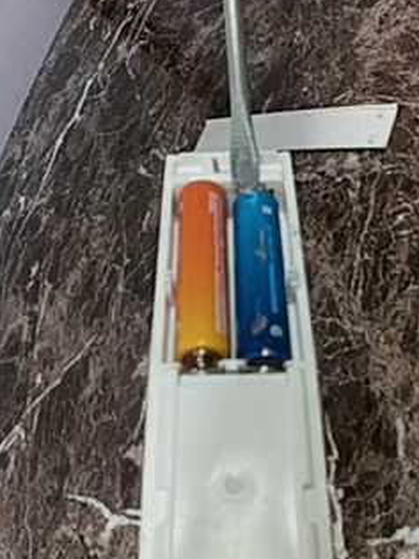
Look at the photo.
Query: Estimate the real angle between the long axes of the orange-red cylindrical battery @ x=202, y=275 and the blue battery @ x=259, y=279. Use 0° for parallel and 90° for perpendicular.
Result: 1°
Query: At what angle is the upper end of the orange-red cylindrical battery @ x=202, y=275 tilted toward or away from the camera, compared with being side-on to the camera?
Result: 40° away
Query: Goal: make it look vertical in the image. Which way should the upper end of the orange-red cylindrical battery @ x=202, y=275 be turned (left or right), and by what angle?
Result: turn it 2° left
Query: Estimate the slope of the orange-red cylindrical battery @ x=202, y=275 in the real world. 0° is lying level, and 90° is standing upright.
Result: 6°
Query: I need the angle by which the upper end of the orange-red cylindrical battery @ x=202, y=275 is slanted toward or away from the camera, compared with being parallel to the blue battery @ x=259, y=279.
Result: 0°
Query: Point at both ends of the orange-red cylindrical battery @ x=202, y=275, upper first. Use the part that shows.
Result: x=206, y=181 and x=199, y=368
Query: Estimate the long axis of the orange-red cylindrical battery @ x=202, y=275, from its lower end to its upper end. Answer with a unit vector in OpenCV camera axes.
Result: [0.02, -0.78, 0.63]
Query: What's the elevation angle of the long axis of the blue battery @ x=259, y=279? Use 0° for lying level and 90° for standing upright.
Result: 6°
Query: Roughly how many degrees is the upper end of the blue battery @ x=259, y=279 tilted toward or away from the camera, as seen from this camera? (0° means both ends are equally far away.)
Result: 40° away
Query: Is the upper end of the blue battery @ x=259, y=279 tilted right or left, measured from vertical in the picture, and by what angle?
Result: 4° left
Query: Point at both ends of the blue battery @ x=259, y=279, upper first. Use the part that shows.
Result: x=253, y=190 and x=264, y=367
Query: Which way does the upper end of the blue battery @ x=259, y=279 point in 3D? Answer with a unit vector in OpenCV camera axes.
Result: [0.00, -0.78, 0.63]
